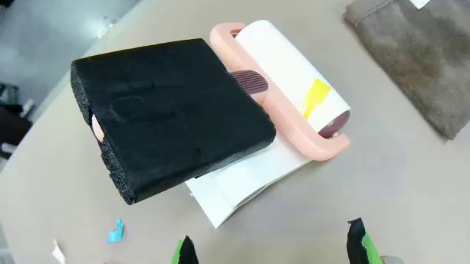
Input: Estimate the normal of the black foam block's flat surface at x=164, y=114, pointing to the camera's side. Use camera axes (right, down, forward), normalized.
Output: [0.39, -0.55, -0.74]
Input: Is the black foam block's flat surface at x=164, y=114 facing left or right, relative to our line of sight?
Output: Right
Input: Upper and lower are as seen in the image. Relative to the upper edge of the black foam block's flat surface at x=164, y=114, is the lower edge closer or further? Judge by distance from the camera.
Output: Closer
